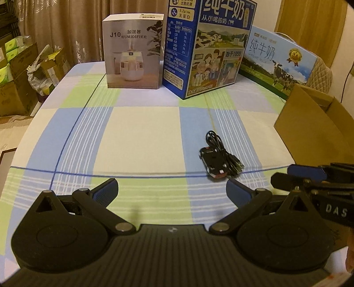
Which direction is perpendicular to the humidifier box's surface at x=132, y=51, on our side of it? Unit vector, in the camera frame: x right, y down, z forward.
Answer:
x=0.05, y=0.75, z=-0.66
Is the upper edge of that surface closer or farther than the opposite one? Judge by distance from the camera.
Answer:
Closer.
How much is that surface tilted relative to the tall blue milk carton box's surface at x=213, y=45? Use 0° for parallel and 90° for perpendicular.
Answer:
35 deg.
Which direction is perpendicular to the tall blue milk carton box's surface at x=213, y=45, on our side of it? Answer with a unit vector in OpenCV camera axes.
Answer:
x=0.61, y=0.64, z=-0.47
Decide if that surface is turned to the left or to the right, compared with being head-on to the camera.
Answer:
To the right.
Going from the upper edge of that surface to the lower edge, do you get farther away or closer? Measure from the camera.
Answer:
Farther away.
